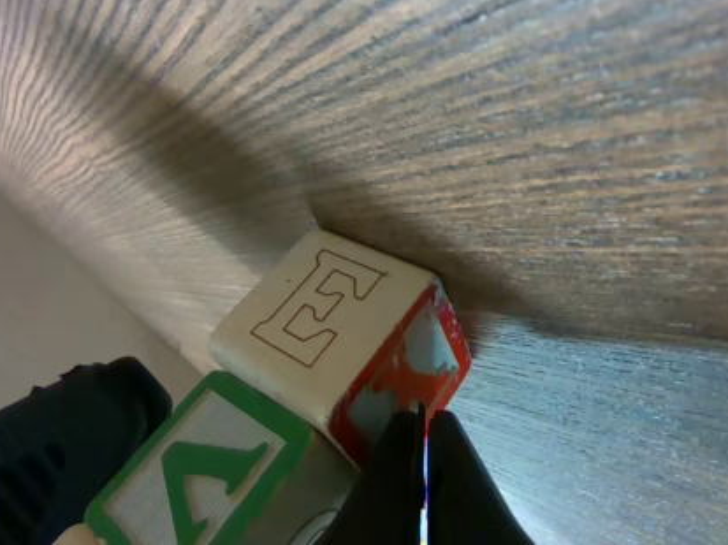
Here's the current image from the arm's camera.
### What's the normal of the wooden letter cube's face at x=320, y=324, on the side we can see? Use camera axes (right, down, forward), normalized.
[-0.34, -0.61, -0.71]

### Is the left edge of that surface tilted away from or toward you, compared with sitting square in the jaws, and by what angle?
16 deg away

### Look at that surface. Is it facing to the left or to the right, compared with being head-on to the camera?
Left

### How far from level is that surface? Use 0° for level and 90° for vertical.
89 deg

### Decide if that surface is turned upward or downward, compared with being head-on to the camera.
Up

